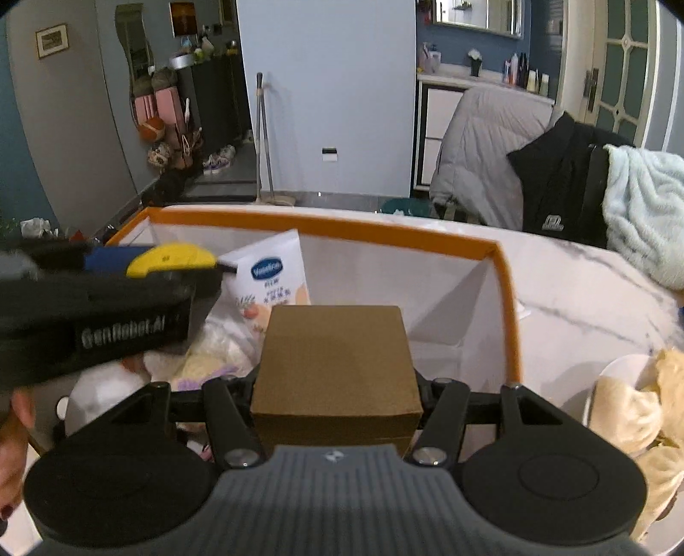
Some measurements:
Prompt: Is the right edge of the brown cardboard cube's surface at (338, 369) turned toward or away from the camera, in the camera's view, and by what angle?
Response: 1 degree away from the camera.

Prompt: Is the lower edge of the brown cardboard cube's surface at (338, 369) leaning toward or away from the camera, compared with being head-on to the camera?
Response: Toward the camera.

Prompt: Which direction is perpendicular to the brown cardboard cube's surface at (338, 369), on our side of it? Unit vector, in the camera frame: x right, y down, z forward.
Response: [0.01, -0.80, -0.60]

